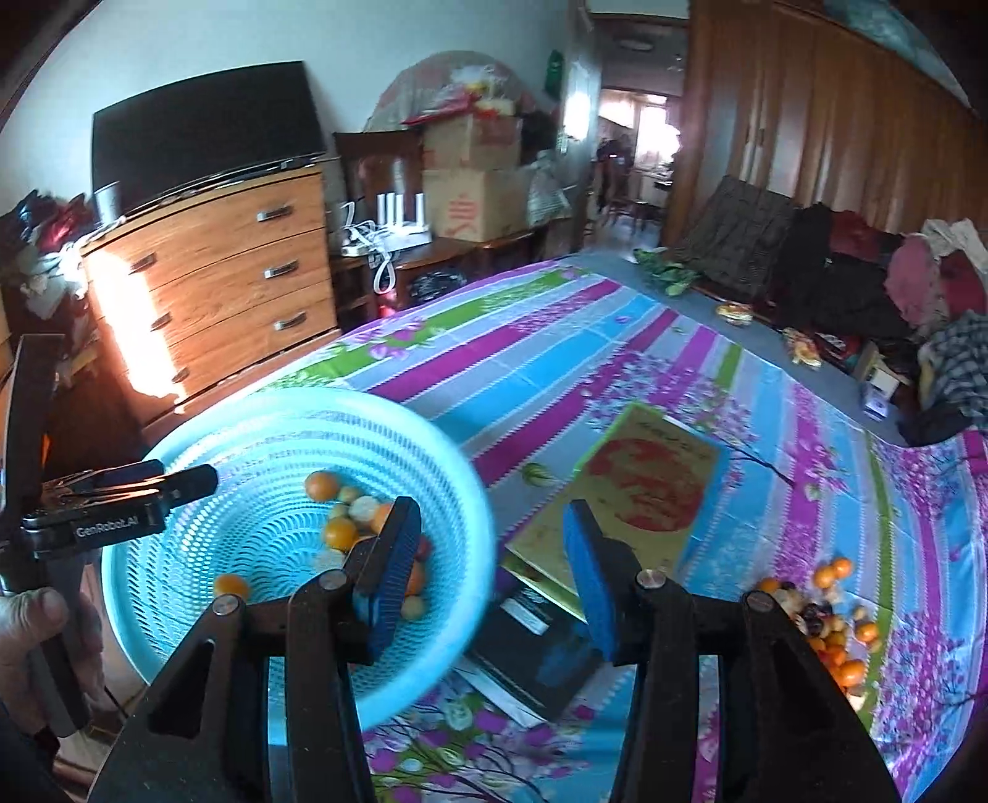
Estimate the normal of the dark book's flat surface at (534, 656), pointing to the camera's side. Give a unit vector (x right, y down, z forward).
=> [0.09, -0.78, -0.62]
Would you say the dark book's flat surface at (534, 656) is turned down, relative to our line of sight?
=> No.
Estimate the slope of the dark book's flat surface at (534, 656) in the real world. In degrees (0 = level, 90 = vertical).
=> 2 degrees.
